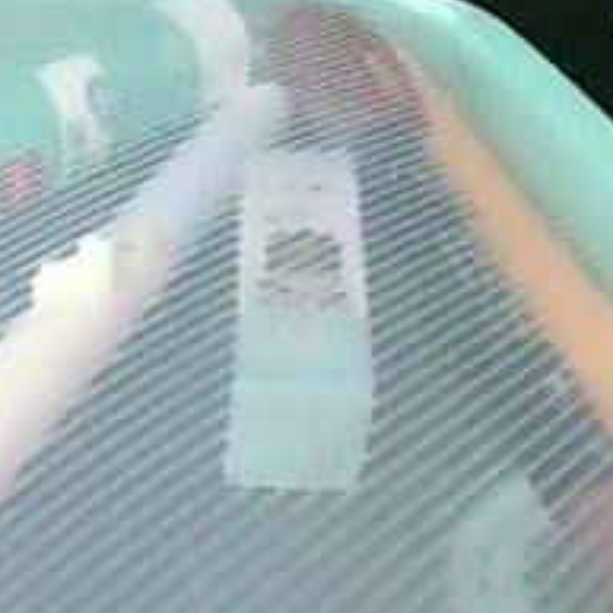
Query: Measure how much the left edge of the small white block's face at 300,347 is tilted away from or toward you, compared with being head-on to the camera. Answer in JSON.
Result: {"direction": "toward", "degrees": 9}
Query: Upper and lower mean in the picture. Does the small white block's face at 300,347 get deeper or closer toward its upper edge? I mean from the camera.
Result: deeper
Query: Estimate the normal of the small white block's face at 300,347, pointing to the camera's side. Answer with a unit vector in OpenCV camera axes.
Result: (0.13, -0.54, -0.83)
